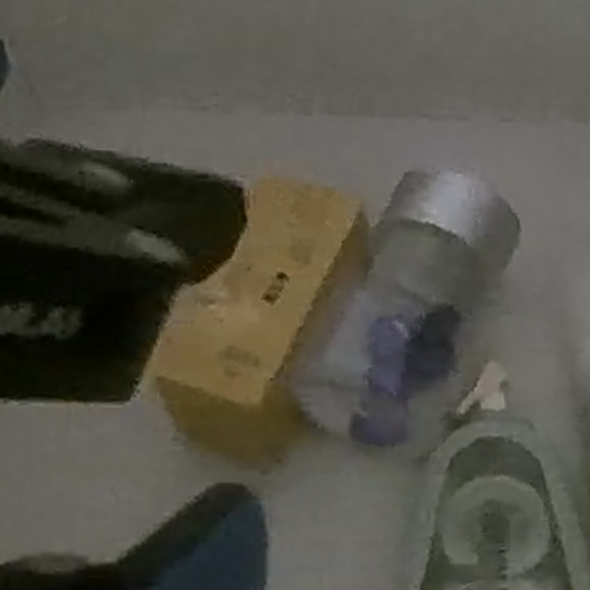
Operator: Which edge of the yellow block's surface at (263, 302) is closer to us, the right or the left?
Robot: Right
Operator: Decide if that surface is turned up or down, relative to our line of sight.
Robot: Up
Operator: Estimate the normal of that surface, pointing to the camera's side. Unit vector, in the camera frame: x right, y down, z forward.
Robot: x=-0.18, y=-0.55, z=-0.81
